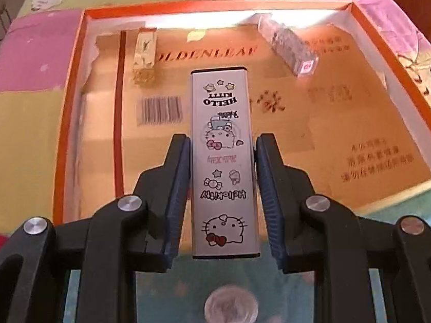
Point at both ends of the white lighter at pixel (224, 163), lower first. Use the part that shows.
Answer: (231, 258) and (218, 67)
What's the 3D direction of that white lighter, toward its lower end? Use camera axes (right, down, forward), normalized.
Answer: [0.05, 0.96, -0.29]
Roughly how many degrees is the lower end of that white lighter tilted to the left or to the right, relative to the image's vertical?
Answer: 4 degrees to the right.
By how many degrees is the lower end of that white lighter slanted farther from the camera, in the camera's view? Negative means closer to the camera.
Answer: -18
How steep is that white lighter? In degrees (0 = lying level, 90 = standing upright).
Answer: 11 degrees.
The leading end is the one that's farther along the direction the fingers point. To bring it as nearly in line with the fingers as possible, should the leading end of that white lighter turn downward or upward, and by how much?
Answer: Turn it 40 degrees downward.
